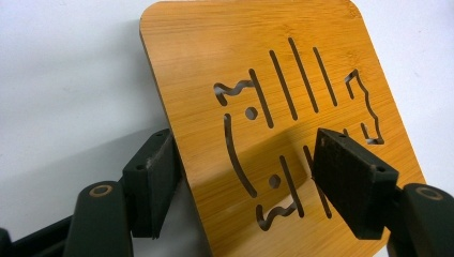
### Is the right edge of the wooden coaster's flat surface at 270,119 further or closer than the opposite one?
further

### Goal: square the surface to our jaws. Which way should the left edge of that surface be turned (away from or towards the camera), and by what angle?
turn it 20° away from the camera

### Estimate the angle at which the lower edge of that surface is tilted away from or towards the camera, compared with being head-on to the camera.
14° towards

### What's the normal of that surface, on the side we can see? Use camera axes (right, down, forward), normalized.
[0.35, -0.17, -0.92]

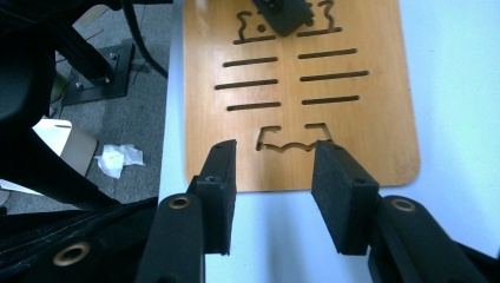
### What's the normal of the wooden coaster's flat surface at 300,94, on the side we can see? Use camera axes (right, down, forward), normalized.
[-0.15, -0.13, -0.98]

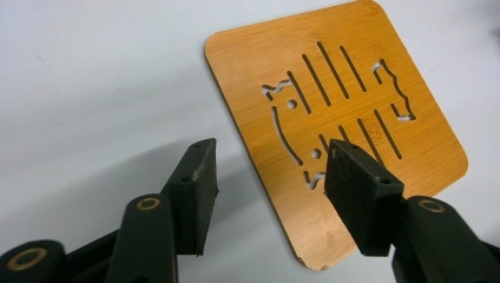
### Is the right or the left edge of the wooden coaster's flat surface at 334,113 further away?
right

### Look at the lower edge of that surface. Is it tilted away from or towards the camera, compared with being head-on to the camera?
towards

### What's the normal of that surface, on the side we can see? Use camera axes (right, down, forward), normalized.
[0.25, -0.24, -0.94]

